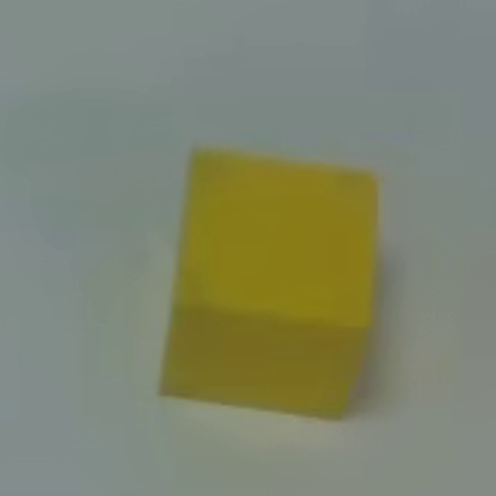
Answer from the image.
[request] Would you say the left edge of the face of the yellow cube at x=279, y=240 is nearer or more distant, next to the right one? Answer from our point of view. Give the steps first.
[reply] Normal (right, down, forward): [0.16, -0.56, -0.81]
Result: nearer
